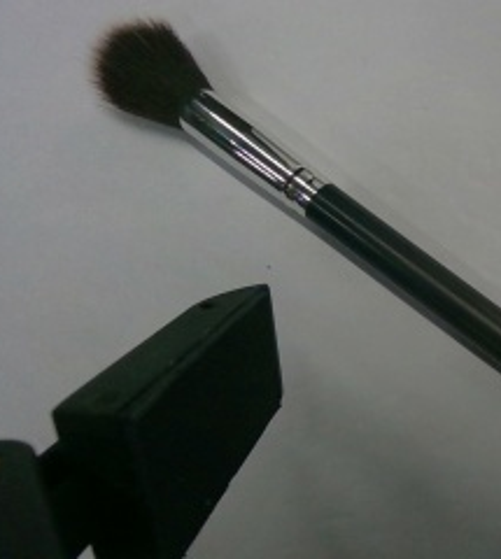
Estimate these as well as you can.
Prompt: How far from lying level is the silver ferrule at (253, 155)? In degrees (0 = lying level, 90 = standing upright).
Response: 2 deg

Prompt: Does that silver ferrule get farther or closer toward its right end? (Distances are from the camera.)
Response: Closer

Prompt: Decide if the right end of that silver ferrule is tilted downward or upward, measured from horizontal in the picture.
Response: Down

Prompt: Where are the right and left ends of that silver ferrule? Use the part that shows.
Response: (312, 199) and (186, 105)

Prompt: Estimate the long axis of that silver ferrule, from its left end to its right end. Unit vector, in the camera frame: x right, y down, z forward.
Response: [0.69, 0.59, -0.42]

